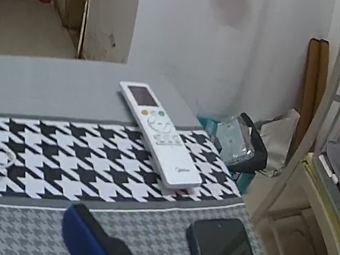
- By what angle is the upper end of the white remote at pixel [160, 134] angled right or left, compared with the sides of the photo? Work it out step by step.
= Ends: upper [127, 77]; lower [187, 192]
Result: Left by 28°
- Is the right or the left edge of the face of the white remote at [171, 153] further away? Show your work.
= Normal (right, down, forward): x=0.37, y=-0.75, z=-0.54
Result: The right edge
